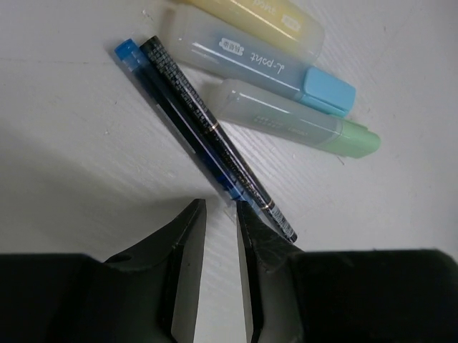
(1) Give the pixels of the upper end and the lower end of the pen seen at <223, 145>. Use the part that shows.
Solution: <145, 42> and <294, 241>
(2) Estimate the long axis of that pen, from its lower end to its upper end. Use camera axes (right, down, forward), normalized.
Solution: (-0.55, -0.71, -0.45)
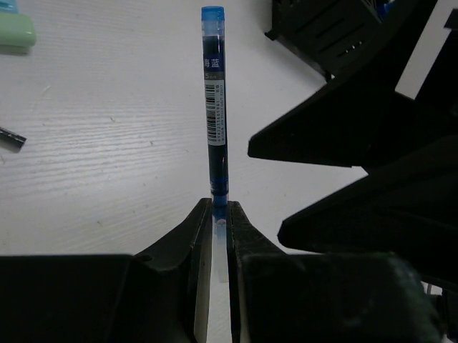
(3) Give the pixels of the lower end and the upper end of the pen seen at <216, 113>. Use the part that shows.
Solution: <219, 207> and <212, 6>
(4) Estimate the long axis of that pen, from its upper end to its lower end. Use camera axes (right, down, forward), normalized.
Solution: (0.02, 0.91, 0.41)
